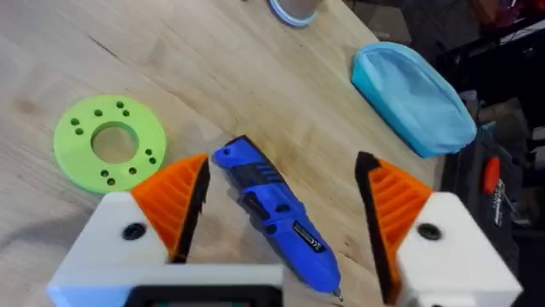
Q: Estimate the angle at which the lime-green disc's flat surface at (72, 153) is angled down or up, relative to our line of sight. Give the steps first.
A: Normal (right, down, forward): [0.51, -0.18, -0.84]
Result: Up by 10 degrees.
